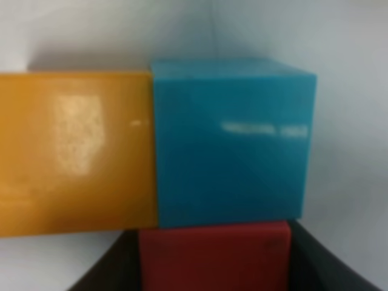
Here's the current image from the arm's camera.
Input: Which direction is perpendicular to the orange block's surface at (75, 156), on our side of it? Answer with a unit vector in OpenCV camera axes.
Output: x=0.11, y=0.25, z=-0.96
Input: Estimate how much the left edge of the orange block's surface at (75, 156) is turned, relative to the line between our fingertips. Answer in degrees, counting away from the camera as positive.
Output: -5
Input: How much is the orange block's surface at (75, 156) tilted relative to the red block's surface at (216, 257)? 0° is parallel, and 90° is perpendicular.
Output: 5 degrees
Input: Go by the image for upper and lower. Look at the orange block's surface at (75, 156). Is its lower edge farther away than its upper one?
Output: yes
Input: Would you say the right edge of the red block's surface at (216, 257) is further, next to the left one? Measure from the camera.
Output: yes
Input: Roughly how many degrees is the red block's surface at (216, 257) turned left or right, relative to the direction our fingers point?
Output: right by 3 degrees
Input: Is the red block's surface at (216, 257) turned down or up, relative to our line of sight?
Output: down
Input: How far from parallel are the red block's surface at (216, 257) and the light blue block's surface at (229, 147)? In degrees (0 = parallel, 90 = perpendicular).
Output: 3 degrees
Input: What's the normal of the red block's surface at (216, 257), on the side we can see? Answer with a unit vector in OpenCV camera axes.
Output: x=0.08, y=0.32, z=-0.94
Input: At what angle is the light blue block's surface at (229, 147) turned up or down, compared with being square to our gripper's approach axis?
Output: up by 6 degrees
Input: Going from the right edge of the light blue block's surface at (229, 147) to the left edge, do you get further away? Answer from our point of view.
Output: no
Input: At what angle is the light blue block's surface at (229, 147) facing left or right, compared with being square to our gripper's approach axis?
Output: right by 6 degrees
